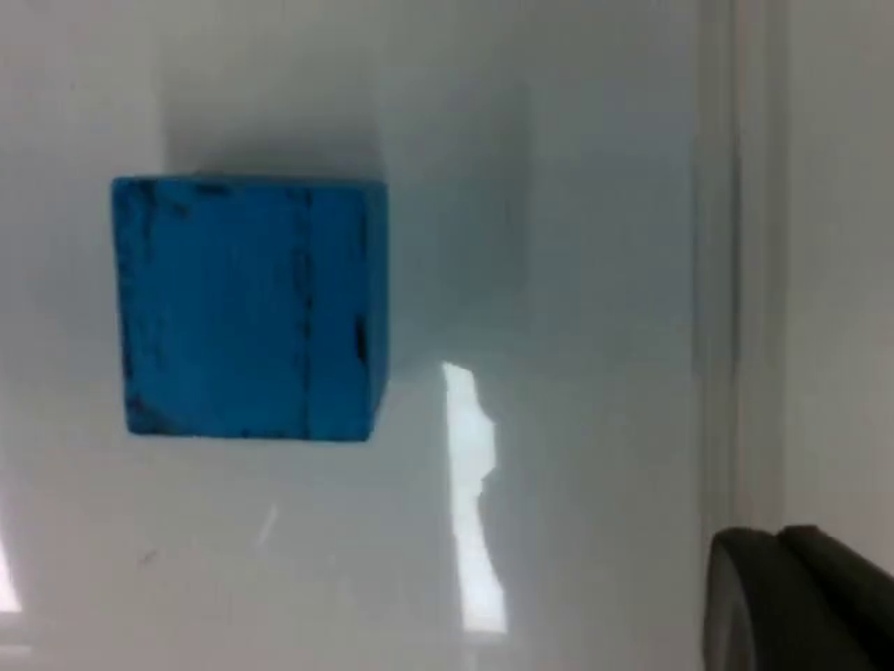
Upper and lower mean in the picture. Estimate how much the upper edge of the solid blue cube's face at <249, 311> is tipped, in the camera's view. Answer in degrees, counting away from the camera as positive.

-5

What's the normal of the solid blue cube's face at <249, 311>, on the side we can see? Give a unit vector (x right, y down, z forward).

x=-0.02, y=0.12, z=-0.99

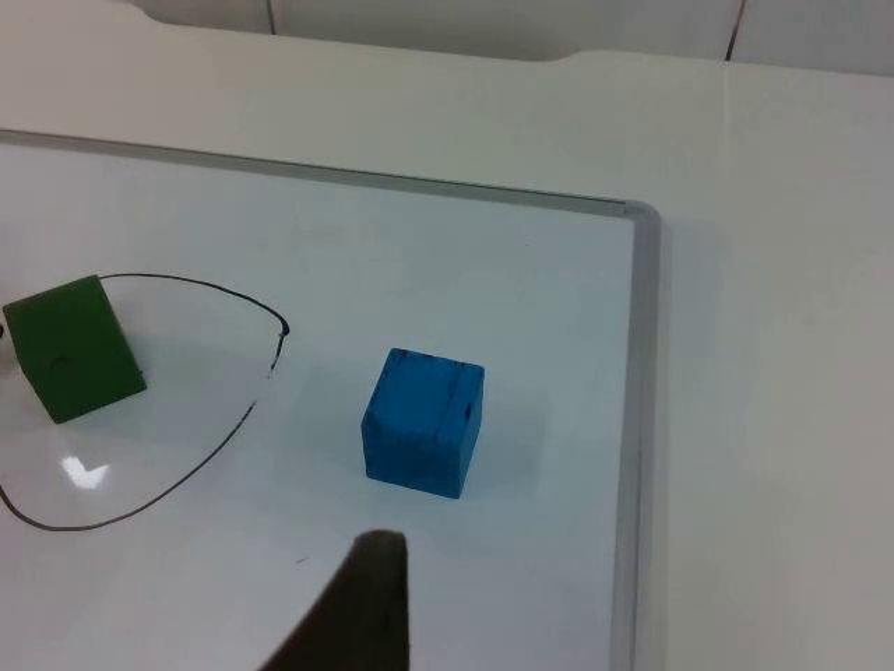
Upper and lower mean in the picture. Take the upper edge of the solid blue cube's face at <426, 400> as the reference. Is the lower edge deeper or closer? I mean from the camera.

Closer

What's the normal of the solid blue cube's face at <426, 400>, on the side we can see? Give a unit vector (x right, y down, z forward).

x=0.00, y=-0.68, z=-0.73

